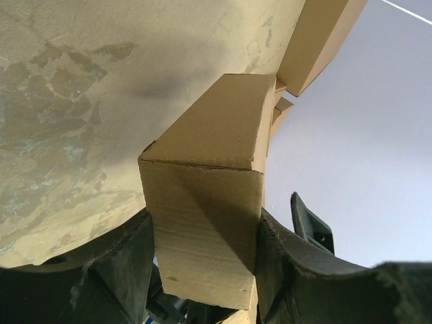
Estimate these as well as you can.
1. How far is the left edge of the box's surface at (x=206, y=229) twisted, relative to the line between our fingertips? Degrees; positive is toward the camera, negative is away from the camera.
-13
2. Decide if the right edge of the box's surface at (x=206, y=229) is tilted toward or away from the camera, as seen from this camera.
toward
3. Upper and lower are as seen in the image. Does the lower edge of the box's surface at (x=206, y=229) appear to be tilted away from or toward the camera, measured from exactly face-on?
away
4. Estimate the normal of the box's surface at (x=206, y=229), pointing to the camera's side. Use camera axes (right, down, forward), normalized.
[-0.23, 0.46, -0.86]
